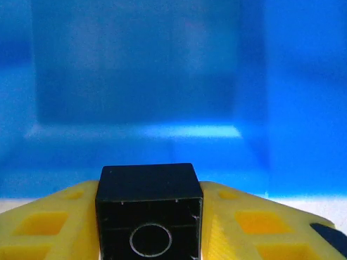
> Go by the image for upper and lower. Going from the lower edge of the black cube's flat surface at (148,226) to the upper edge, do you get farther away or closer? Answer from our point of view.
Closer
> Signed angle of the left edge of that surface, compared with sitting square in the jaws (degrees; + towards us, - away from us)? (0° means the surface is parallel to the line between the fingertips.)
0
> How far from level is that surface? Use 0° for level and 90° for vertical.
3 degrees
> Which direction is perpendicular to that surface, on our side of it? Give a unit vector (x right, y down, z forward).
x=0.10, y=0.35, z=-0.93
